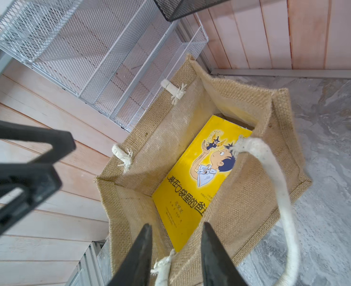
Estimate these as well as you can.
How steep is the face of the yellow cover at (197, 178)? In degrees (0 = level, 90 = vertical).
4°

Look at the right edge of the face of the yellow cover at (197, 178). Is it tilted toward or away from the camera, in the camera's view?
Toward the camera

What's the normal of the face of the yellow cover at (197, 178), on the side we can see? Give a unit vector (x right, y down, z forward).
x=-0.64, y=-0.45, z=-0.63

